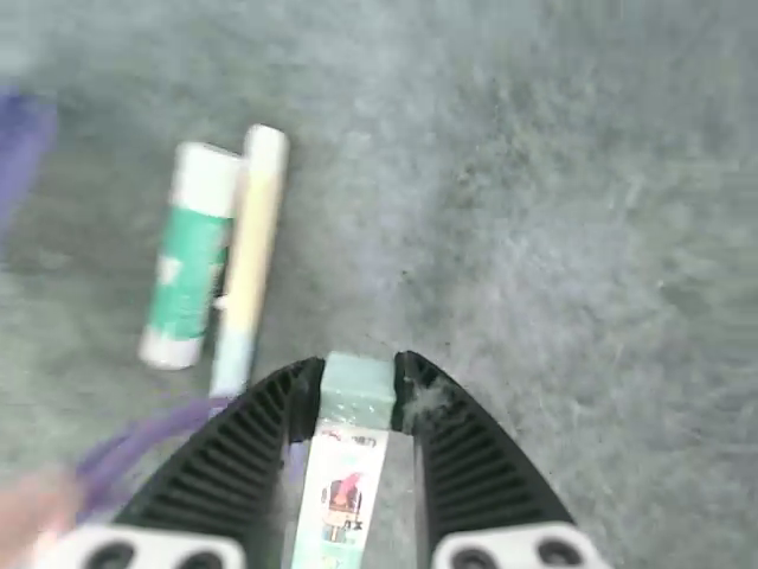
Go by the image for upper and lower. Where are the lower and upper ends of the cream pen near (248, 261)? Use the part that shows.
(225, 396) and (272, 127)
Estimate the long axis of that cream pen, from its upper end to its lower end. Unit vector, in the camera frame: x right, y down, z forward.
x=-0.23, y=0.94, z=0.26
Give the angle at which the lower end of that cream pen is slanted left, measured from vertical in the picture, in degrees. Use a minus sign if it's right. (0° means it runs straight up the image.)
10
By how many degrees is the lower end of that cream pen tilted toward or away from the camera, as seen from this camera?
away by 17°
